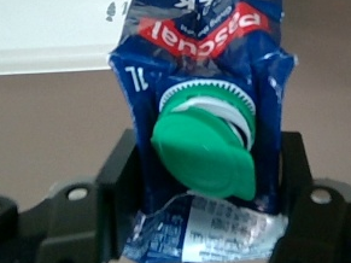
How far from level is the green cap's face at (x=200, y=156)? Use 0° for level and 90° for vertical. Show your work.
Normal (right, down, forward): (-0.38, 0.60, -0.70)
Up: (-0.16, 0.56, -0.81)
Result: 14 deg
